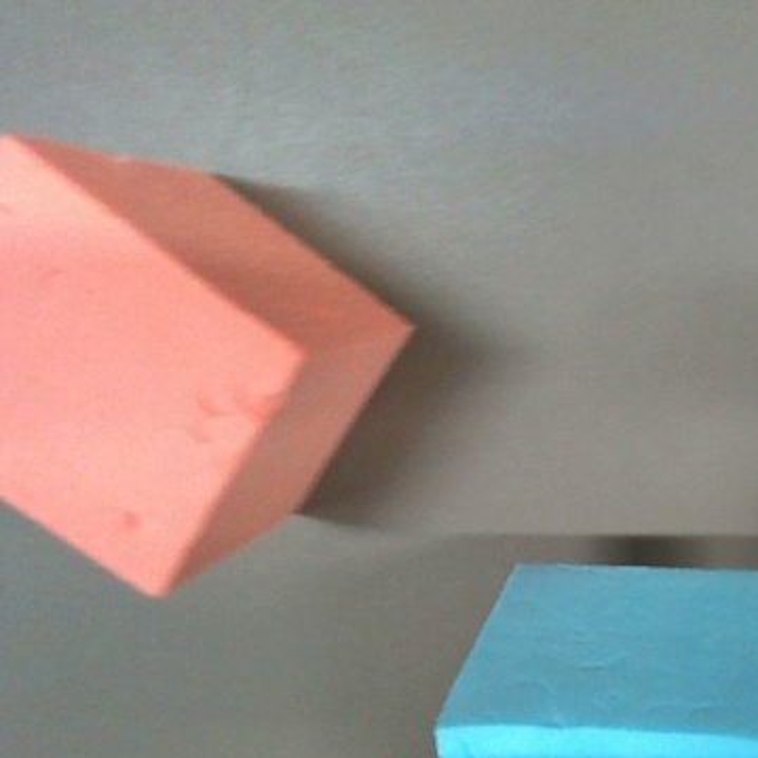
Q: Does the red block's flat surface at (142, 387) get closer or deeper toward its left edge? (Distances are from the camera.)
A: deeper
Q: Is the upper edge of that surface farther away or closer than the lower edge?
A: closer
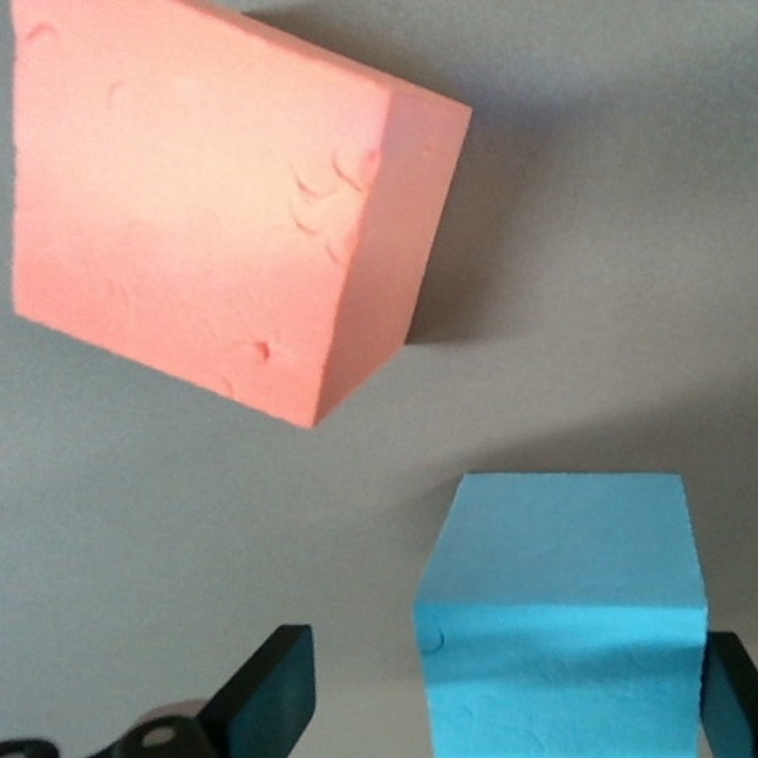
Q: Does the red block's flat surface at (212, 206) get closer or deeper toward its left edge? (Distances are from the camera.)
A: deeper
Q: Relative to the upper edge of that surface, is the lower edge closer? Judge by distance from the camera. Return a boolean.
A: false
